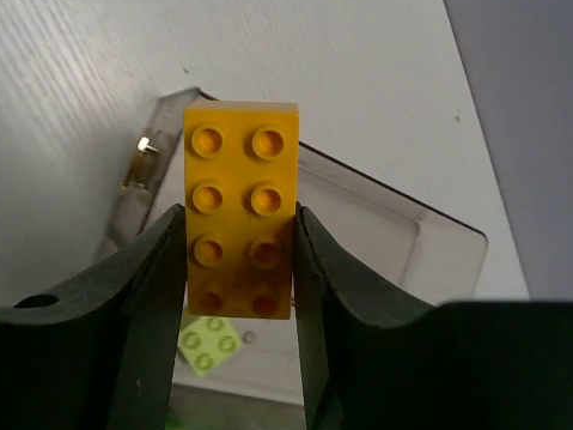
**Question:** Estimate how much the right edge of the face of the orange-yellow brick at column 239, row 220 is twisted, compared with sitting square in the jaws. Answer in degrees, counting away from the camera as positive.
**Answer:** 1

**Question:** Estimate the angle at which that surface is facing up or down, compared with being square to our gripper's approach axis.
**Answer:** Up by 42°

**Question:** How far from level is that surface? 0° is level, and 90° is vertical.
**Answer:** 26°

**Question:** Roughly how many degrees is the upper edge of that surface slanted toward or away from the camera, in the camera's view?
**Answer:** Toward by 16°

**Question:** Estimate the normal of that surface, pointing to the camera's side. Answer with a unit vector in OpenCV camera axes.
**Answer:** (0.07, 0.27, -0.96)

